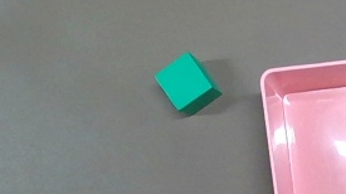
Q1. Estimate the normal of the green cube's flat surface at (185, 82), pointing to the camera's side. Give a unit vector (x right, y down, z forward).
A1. (-0.34, -0.08, -0.94)

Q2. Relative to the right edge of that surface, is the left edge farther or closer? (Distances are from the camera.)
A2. Farther.

